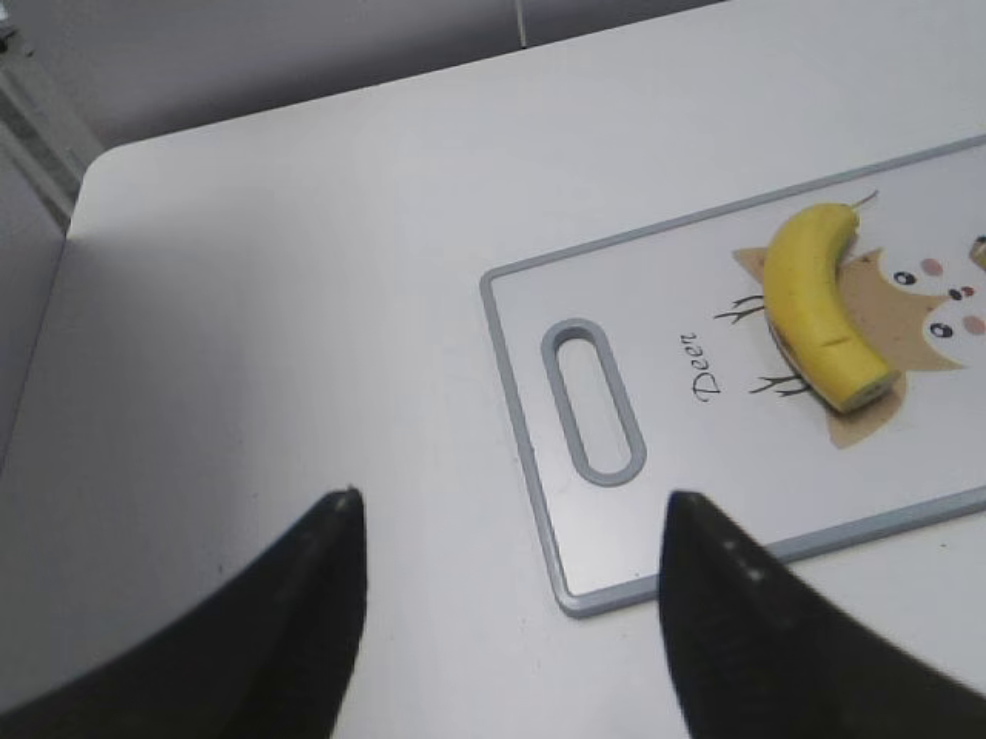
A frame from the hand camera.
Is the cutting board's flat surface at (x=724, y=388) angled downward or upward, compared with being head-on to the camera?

Up.

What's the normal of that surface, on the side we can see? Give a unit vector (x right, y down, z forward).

[-0.17, -0.52, -0.84]

